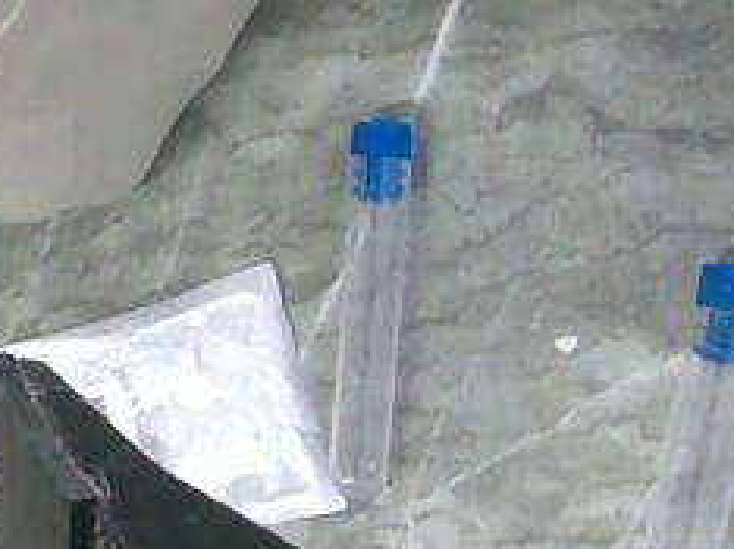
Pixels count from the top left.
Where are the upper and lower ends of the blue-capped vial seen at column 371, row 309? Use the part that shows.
column 386, row 117 and column 355, row 503
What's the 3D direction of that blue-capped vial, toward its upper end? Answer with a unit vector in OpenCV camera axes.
(0.08, -0.99, 0.06)
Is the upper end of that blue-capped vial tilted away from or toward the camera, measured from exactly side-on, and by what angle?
2 deg away.
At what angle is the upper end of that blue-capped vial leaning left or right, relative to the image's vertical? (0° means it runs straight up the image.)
5 deg right.
